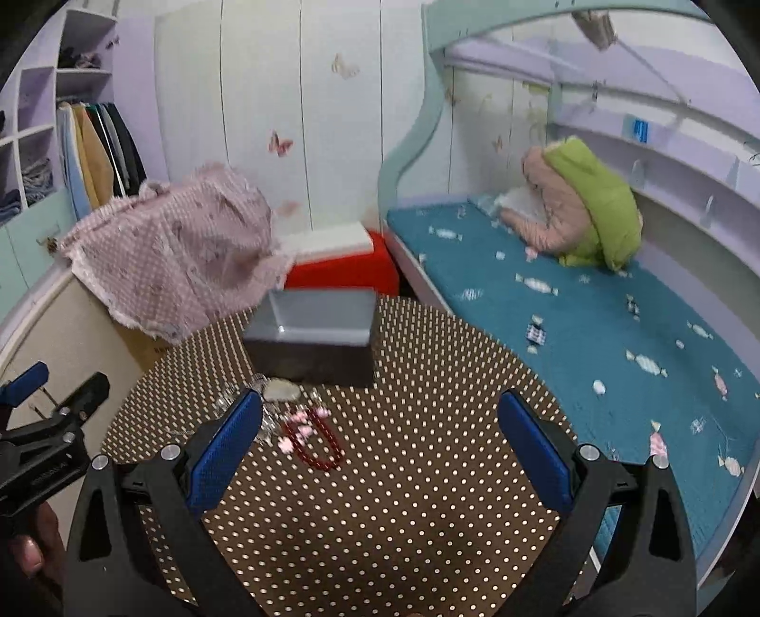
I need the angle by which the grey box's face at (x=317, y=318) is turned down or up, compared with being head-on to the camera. up by 53 deg
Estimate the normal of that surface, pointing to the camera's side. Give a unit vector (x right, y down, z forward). [-0.03, -0.81, -0.58]
